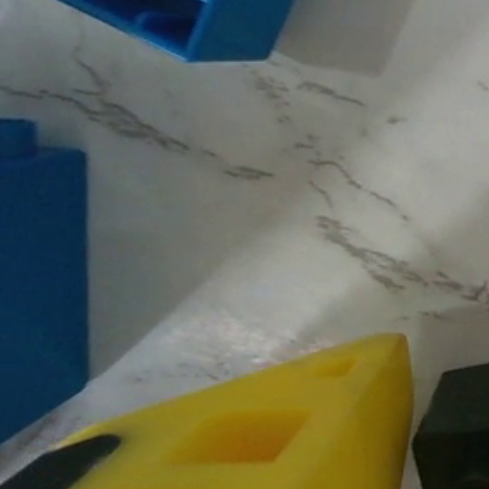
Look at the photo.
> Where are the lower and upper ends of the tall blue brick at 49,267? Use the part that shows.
57,424 and 41,118
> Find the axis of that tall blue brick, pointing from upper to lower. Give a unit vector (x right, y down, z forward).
(0.05, 0.95, 0.32)
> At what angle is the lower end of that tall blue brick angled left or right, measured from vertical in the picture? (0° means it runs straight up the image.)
Right by 3 deg.
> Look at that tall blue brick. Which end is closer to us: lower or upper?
Upper.
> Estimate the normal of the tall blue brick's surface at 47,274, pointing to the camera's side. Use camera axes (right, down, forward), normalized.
(0.90, 0.11, -0.43)
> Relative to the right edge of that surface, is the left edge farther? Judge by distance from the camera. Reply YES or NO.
NO
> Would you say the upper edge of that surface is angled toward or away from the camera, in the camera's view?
Toward.
